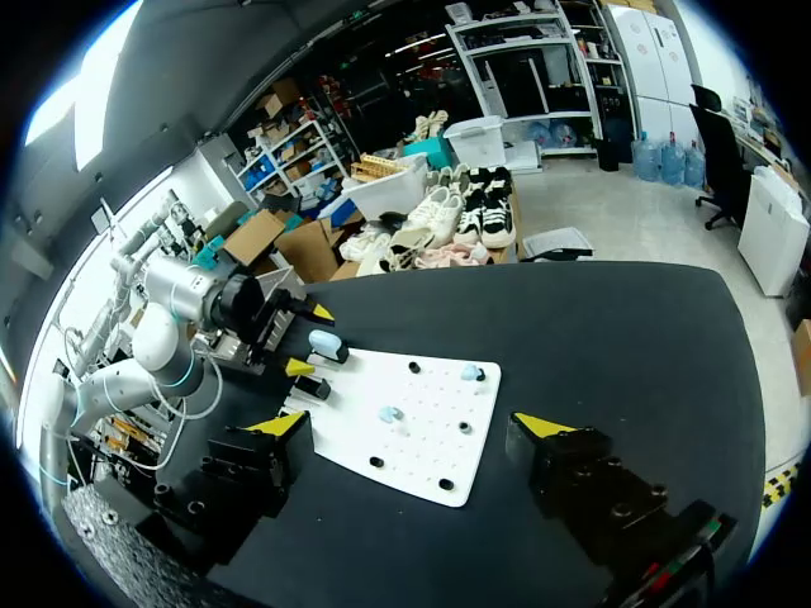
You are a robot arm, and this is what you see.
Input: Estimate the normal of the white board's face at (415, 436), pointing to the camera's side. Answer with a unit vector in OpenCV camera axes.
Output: (-0.39, -0.67, -0.63)
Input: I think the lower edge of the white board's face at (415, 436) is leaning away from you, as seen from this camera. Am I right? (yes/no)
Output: No.
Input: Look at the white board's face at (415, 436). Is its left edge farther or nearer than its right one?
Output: Farther.
